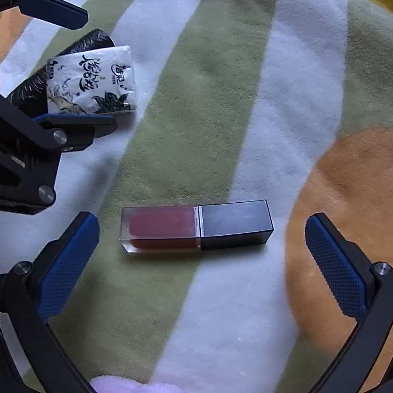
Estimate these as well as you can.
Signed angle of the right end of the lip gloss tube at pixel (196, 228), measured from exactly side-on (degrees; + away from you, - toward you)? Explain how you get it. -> Ends: right (272, 220); left (119, 231)
Axis, left to right (right, down, forward): [1.00, -0.06, 0.04]
Result: 2
